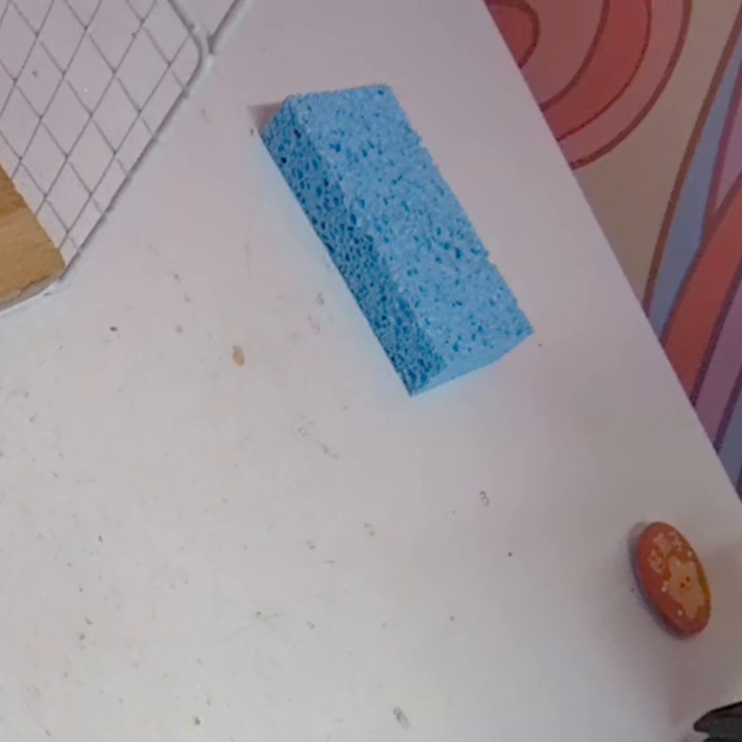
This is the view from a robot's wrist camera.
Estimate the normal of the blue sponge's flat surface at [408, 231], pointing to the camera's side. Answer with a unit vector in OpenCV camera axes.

[0.69, -0.55, -0.47]

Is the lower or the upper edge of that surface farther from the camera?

upper

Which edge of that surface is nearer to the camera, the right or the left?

left

